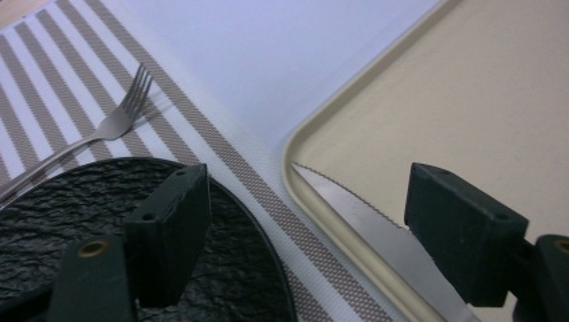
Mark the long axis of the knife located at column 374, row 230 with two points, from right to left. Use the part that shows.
column 477, row 321 and column 296, row 160
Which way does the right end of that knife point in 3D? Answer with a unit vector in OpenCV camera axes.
(0.69, 0.63, -0.36)
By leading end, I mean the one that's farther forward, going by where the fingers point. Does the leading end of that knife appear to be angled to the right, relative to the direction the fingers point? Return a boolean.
false
